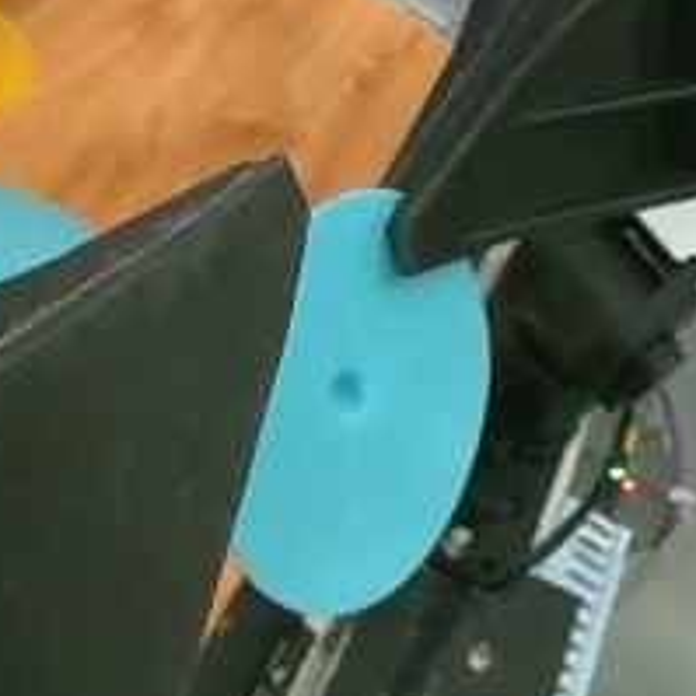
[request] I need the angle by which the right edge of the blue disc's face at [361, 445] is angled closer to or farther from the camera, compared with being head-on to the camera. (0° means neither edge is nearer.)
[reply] farther by 48°
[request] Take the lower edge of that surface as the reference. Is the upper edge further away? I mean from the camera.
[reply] no
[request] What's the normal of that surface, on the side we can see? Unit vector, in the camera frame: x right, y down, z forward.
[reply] [0.73, 0.08, -0.68]
